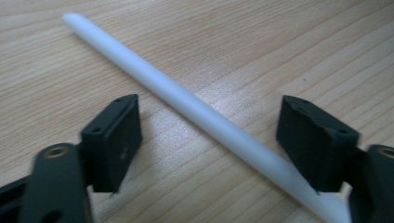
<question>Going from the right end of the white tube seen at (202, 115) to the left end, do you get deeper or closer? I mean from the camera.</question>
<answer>Deeper</answer>
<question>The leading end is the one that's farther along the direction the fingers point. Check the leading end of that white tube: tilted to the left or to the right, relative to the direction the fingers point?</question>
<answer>To the left</answer>
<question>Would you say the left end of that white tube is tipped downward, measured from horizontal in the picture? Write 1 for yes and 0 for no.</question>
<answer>0</answer>
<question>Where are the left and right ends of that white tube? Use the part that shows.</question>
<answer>(64, 15) and (349, 222)</answer>
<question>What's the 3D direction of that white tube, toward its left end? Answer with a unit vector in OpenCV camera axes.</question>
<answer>(-0.80, -0.58, 0.18)</answer>
